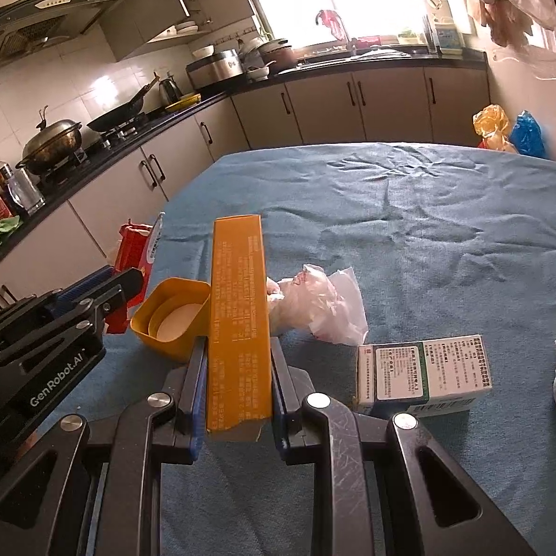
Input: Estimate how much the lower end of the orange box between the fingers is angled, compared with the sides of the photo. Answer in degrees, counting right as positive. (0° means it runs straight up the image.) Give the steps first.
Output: Ends: lower x=241, y=440; upper x=238, y=214
Result: 1
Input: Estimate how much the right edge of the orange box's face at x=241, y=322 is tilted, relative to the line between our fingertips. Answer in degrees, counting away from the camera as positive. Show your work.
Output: Normal (right, down, forward): (-0.02, -0.60, -0.80)
Line between the fingertips: (0.99, 0.00, 0.16)
Result: -8
